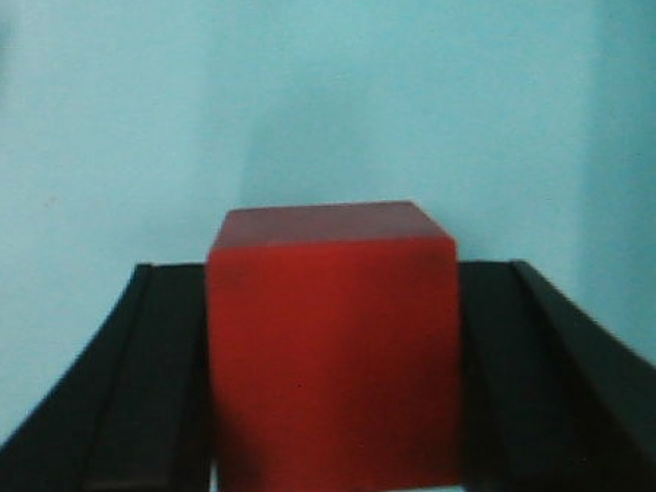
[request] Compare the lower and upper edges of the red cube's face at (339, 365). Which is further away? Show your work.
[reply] Normal (right, down, forward): [0.08, 0.20, -0.98]
Result: The lower edge.
